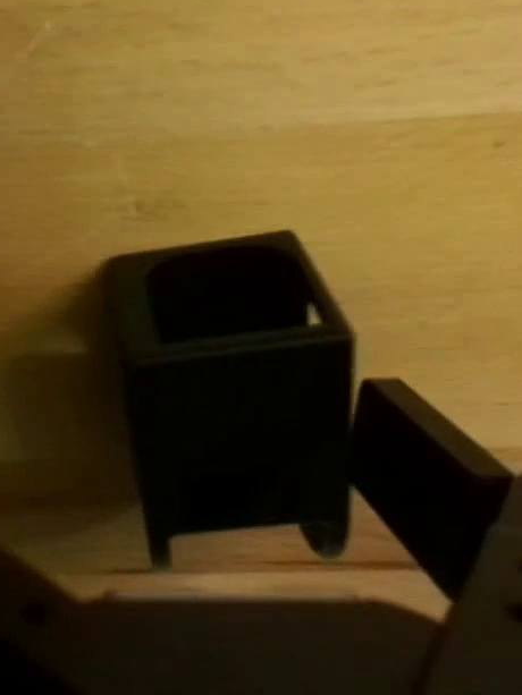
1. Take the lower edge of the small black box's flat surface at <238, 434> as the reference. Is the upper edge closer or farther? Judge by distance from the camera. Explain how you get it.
Normal (right, down, forward): x=0.18, y=0.54, z=-0.82
Result: closer
